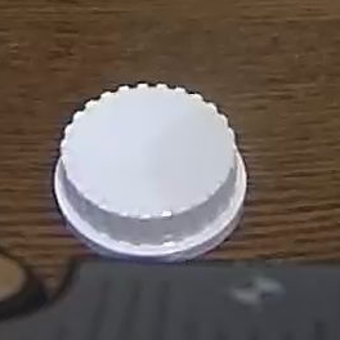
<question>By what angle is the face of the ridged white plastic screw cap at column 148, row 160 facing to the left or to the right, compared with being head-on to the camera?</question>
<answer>3 degrees to the left</answer>
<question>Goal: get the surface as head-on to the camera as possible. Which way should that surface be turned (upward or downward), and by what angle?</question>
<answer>turn it 36 degrees downward</answer>
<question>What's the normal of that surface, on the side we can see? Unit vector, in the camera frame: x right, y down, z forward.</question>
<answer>x=-0.02, y=-0.58, z=-0.82</answer>
